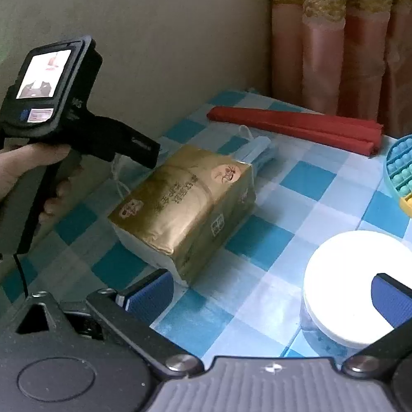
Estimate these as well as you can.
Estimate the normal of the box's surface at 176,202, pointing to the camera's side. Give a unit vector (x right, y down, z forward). x=-0.16, y=-0.64, z=-0.75
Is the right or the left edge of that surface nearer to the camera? The right edge.
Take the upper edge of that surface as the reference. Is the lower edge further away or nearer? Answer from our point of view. Nearer.
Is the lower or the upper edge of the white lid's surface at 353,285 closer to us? The lower edge.
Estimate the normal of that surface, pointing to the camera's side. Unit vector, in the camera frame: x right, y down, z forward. x=-0.20, y=-0.64, z=-0.74
